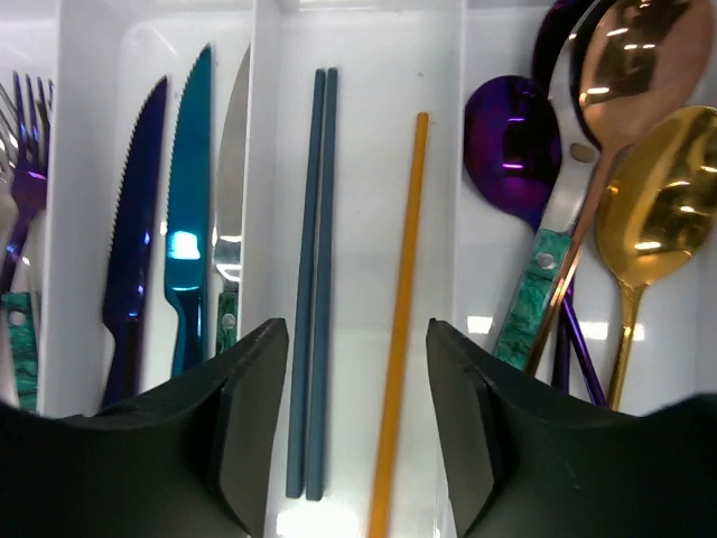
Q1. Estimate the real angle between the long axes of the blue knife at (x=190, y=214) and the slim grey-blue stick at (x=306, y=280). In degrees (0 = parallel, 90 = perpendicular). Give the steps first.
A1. Ends: upper (x=195, y=43); lower (x=187, y=375)
Axis, lower to upper (right, down, forward): [0.01, -1.00, 0.01]
Other ends: upper (x=320, y=69); lower (x=292, y=497)
Other axis, lower to upper: [0.06, -1.00, 0.01]
Result: 3 degrees

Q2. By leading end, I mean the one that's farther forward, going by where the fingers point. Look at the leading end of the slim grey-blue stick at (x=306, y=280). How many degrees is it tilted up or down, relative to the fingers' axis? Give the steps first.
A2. Ends: upper (x=320, y=69); lower (x=292, y=497)
Axis, lower to upper (right, down, forward): [0.06, -1.00, 0.01]
Fingers: [0.00, -0.76, 0.65]
Result: 40 degrees up

